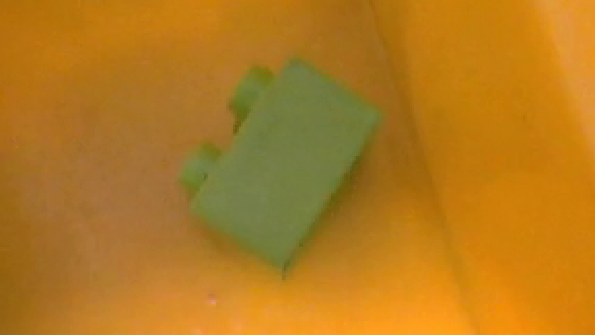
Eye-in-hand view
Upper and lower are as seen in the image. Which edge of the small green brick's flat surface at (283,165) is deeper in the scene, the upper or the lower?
the upper edge
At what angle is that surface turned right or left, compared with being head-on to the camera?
3° right
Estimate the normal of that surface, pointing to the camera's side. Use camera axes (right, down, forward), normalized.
x=0.06, y=-0.20, z=-0.98
